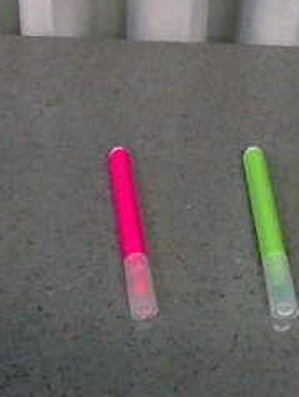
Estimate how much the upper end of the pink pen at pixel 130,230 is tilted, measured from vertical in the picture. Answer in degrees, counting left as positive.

9

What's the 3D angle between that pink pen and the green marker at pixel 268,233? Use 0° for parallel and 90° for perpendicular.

8°

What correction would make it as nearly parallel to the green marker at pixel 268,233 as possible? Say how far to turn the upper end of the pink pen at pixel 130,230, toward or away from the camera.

0°

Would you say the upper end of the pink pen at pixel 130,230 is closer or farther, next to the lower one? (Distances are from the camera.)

farther

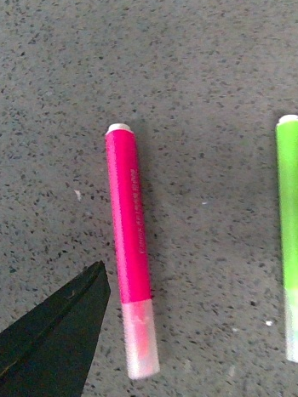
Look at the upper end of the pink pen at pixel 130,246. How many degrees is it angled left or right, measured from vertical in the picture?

6° left

